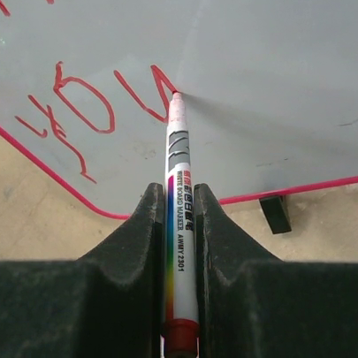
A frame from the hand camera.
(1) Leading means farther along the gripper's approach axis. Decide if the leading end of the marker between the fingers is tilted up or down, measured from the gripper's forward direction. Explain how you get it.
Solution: Ends: upper <177, 93>; lower <181, 357>
Axis, lower to upper (right, down, forward): (-0.01, -0.59, 0.81)
Fingers: (0.01, -0.77, 0.63)
Result: Down.
